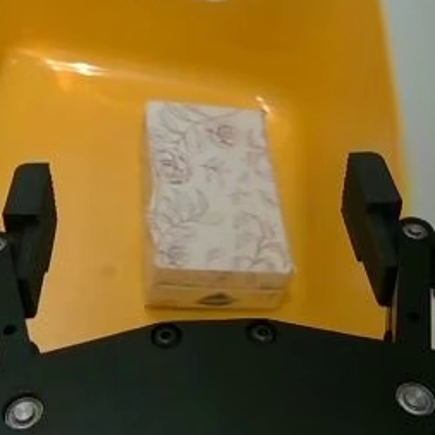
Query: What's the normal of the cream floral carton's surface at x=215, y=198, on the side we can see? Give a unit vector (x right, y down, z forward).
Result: x=0.23, y=-0.52, z=-0.82
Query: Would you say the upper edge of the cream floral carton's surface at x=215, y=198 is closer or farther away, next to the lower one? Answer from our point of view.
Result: farther away
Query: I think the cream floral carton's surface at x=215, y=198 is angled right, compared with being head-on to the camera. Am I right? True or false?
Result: true
